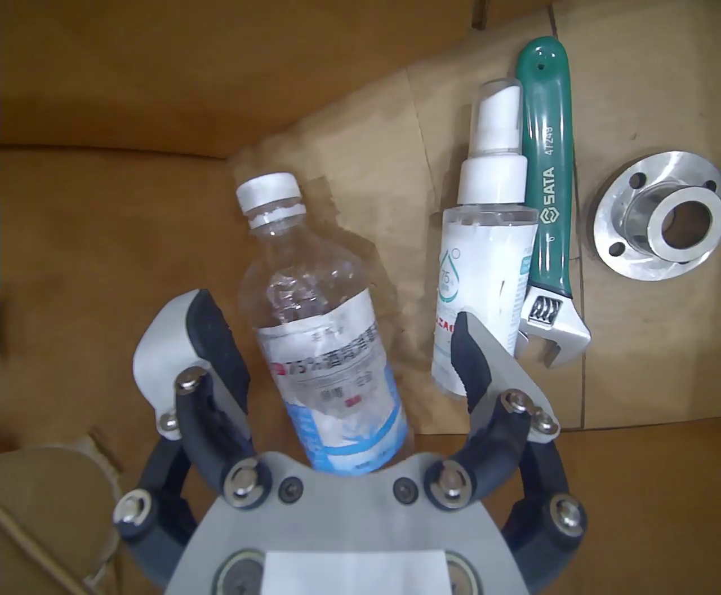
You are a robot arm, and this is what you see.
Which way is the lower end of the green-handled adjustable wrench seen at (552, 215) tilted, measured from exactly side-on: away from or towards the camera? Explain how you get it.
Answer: Ends: lower (548, 367); upper (543, 36)
Axis, upper to lower (right, down, forward): x=0.19, y=0.94, z=0.30
Result: Away.
